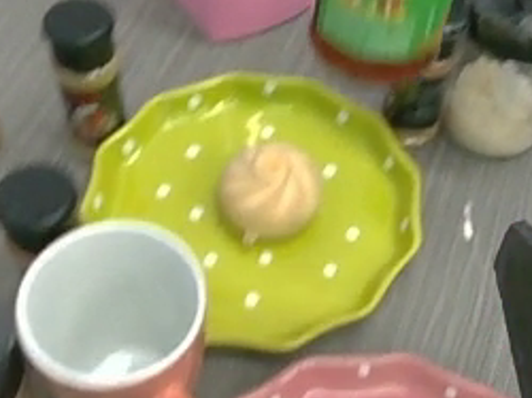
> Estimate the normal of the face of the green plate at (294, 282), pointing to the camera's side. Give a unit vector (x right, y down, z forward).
(0.01, -0.59, -0.81)
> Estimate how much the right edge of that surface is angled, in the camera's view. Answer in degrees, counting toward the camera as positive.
-2
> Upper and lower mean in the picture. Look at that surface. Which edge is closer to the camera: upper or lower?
Lower
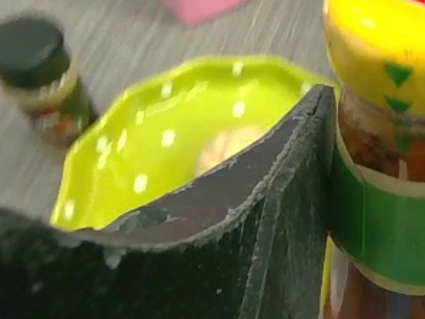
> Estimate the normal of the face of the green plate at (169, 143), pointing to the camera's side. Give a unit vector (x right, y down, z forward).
(-0.11, -0.44, -0.89)
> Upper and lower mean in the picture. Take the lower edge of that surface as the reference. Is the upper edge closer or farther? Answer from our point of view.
Farther
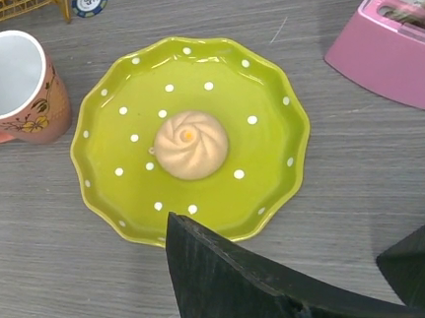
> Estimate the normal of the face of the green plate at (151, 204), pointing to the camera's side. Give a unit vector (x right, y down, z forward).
(-0.04, -0.29, -0.96)
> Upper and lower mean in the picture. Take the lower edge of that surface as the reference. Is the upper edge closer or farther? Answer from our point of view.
Farther
